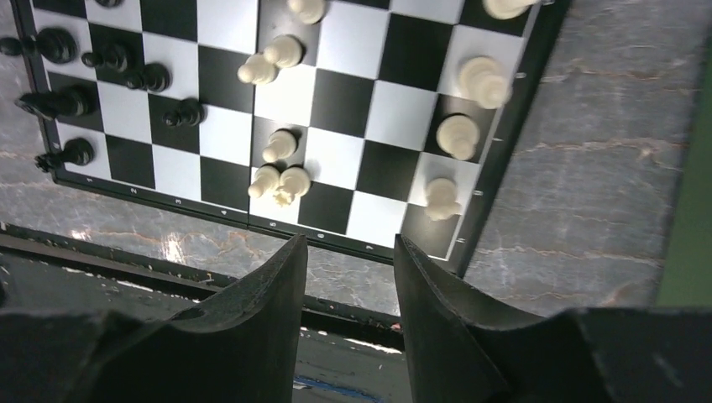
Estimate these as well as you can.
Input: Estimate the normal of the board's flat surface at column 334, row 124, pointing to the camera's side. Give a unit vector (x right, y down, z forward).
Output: x=-0.15, y=0.43, z=-0.89
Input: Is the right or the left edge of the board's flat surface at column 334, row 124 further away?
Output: the left edge
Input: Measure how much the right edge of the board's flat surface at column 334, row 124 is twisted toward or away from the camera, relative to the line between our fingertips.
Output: 9 degrees toward the camera
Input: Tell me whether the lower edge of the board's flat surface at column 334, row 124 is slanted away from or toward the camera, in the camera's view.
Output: away from the camera
